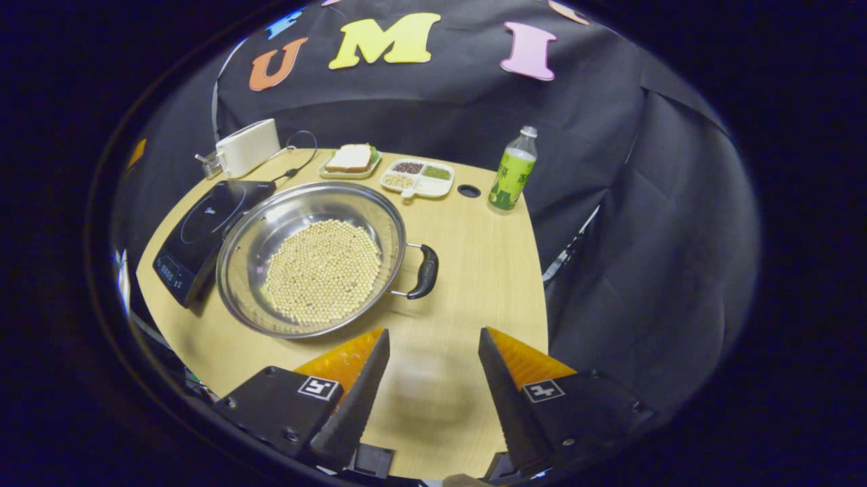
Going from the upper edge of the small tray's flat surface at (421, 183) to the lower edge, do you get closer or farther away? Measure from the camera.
closer
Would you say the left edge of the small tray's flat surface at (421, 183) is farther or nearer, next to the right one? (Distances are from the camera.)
nearer
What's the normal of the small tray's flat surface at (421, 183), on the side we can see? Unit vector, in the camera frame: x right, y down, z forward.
(0.11, -0.64, -0.76)
